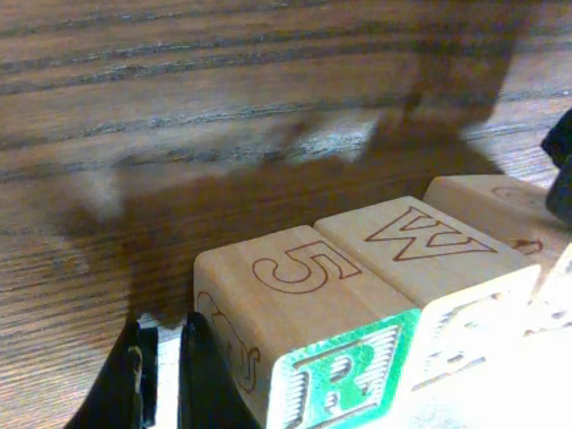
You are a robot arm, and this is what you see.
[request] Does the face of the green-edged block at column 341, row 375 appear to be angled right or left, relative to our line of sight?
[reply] Right.
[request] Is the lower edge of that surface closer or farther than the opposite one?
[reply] Farther.
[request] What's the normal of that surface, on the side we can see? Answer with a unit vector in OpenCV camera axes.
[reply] (0.57, 0.44, -0.70)
